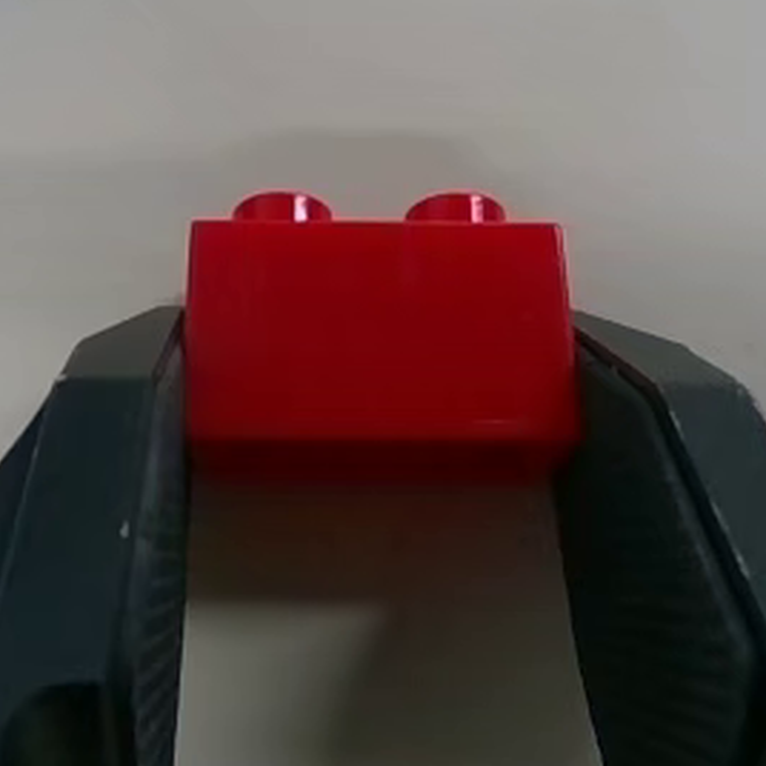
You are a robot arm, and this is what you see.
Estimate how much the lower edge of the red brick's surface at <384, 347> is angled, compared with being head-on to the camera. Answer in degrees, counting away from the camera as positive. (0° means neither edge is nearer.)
-18
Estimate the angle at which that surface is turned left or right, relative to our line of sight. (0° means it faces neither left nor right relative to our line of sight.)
Right by 3°.
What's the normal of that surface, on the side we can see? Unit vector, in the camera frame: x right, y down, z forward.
x=0.04, y=-0.27, z=-0.96
